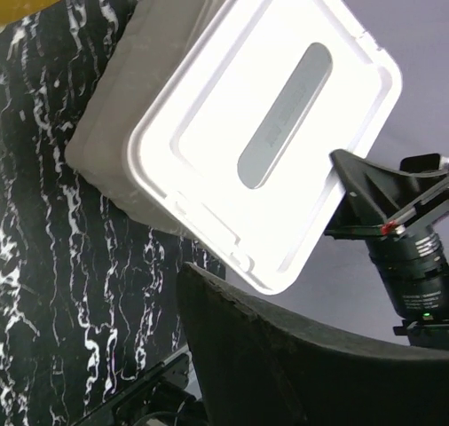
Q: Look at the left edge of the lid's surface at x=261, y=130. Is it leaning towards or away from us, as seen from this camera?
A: Towards.
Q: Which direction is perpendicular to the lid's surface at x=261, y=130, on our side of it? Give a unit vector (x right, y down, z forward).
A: (0.57, 0.04, -0.82)
